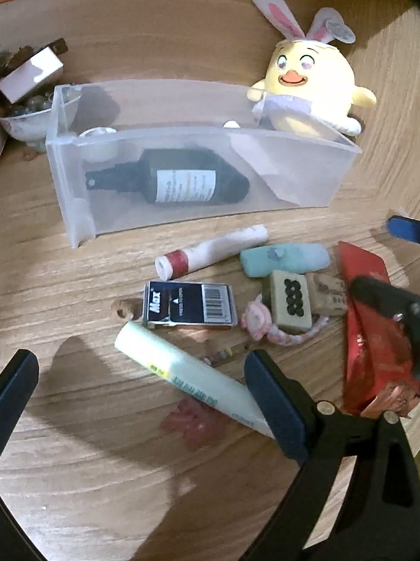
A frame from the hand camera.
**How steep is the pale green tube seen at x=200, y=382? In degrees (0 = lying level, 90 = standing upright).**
1 deg

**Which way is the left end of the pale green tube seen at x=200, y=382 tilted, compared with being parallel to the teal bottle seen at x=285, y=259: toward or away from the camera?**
Away

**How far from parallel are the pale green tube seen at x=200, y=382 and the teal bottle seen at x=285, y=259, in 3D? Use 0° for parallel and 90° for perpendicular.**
41 deg

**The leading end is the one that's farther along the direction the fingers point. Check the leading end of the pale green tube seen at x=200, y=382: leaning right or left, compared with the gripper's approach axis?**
Left

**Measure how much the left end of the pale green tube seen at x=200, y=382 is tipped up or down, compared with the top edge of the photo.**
31 deg up

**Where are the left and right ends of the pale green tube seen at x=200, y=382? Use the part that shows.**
x=120, y=330 and x=282, y=429

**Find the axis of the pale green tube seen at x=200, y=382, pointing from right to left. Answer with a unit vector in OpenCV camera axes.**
(-0.87, -0.48, 0.12)

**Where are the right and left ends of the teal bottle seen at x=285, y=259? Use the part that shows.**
x=330, y=256 and x=239, y=262

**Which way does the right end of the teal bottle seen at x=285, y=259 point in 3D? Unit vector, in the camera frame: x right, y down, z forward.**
(0.96, -0.08, 0.28)

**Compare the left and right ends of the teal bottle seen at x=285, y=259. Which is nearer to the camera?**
Left

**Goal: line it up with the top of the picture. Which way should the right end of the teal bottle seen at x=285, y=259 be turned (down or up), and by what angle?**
Turn it 4 deg down

